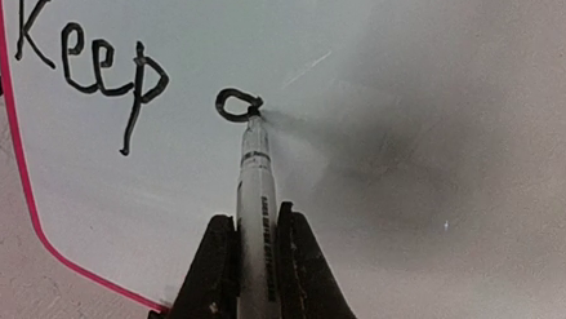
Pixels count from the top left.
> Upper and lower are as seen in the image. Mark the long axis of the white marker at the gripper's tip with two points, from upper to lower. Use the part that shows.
(257, 115) and (258, 318)
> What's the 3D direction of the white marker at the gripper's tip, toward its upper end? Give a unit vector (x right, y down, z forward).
x=-0.05, y=-0.56, z=0.83
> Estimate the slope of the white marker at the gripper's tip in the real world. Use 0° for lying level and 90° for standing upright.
31°.
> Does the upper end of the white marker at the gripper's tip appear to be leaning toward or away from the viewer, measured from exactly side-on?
Away.
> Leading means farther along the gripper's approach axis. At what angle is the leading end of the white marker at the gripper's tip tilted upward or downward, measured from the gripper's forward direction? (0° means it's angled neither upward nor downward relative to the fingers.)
11° down.
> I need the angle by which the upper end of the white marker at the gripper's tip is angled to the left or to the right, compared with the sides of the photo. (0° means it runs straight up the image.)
0°.
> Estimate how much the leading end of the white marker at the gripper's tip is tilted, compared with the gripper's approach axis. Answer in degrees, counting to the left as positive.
0
